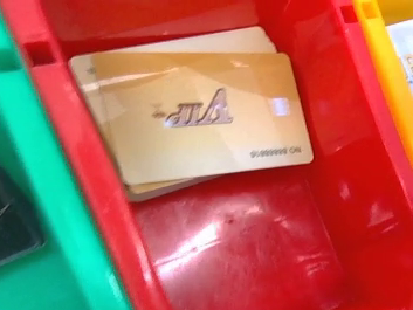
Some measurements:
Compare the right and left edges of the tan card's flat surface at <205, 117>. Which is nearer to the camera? left
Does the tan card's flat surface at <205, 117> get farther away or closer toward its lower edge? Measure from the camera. closer
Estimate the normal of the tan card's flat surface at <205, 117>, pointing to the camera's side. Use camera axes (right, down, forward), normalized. x=0.17, y=-0.32, z=-0.93
